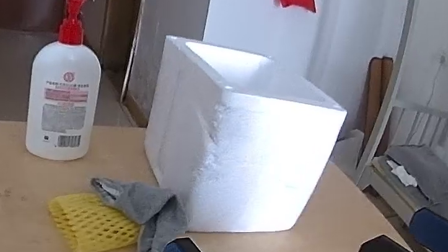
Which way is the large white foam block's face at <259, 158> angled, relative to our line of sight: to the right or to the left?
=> To the right
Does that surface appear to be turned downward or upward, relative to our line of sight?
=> Downward
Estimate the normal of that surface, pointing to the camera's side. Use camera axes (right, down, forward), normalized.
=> (0.40, 0.48, -0.78)
